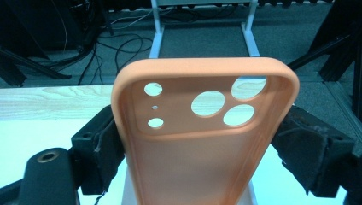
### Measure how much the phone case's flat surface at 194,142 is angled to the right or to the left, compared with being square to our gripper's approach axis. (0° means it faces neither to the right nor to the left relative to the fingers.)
to the right by 5°

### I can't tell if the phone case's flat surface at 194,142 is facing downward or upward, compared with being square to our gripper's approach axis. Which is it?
downward

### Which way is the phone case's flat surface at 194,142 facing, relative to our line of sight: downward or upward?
downward

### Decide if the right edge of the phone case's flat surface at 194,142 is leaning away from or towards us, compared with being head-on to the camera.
away from us

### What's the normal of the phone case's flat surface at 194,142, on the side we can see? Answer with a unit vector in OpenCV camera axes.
[0.09, 0.55, -0.83]

